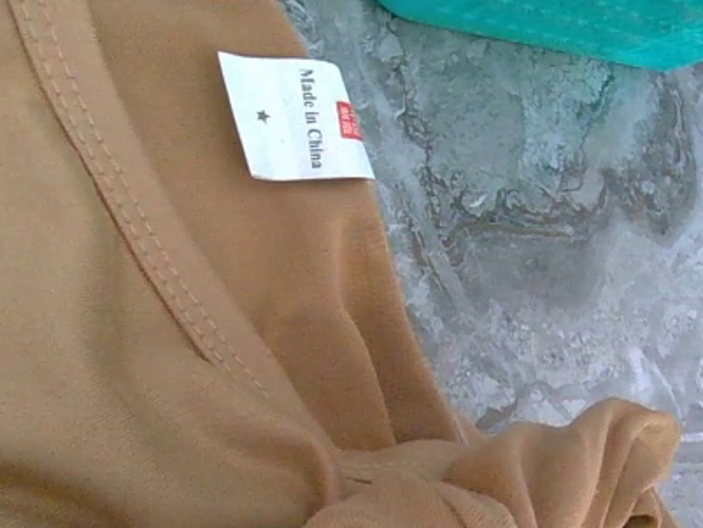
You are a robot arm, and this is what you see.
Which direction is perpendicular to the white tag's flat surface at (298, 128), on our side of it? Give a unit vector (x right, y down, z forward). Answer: (0.44, -0.21, -0.87)
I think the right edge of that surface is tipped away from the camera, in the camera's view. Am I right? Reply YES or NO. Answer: YES
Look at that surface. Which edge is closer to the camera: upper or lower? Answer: the lower edge
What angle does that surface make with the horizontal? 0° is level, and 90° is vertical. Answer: 14 degrees
